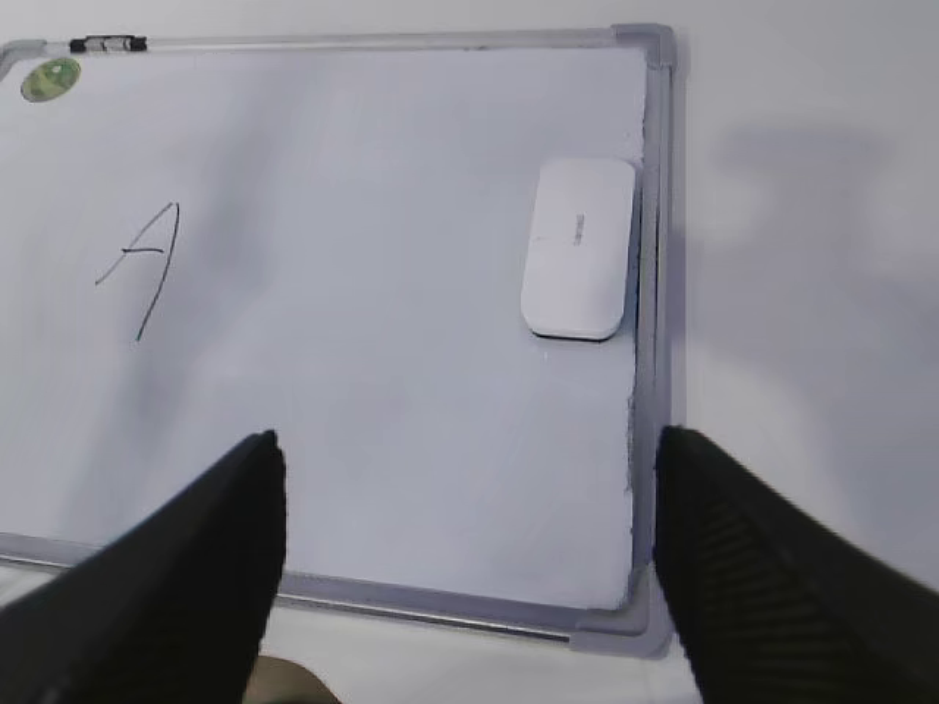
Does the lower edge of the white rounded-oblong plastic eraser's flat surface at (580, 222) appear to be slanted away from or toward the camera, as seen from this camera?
toward
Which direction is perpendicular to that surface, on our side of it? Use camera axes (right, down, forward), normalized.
[-0.13, -0.47, -0.87]
